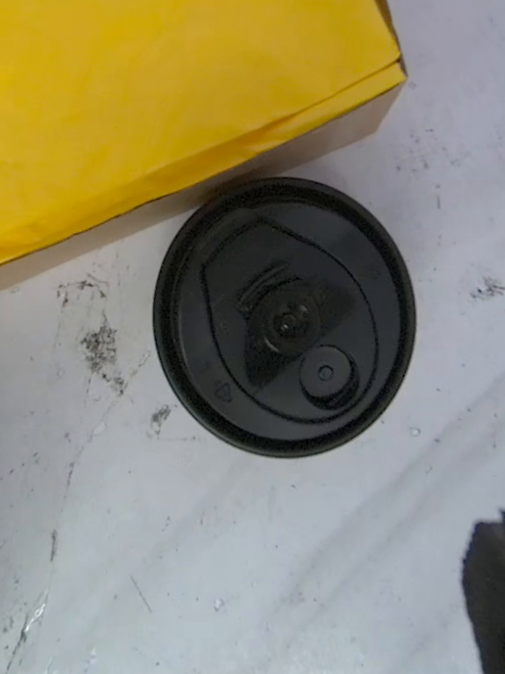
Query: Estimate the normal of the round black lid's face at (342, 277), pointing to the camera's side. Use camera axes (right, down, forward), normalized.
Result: x=0.03, y=0.14, z=-0.99
